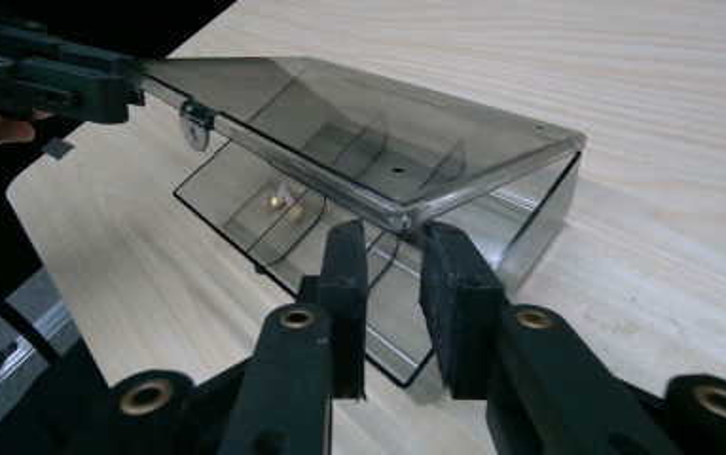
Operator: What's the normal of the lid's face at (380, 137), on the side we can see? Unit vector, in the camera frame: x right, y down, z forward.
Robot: [0.10, -0.85, -0.51]
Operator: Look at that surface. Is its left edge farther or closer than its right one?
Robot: Closer
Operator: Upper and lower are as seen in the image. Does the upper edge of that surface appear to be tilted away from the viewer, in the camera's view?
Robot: Yes
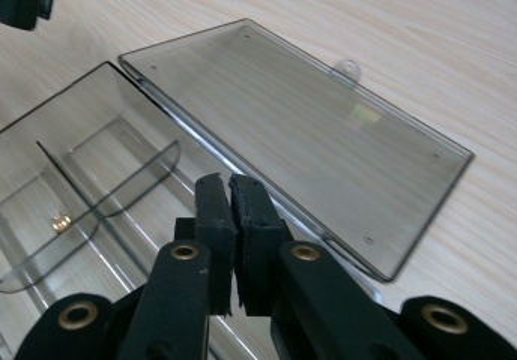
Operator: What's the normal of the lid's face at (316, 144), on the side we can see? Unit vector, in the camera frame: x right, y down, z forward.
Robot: [0.09, -0.46, -0.88]
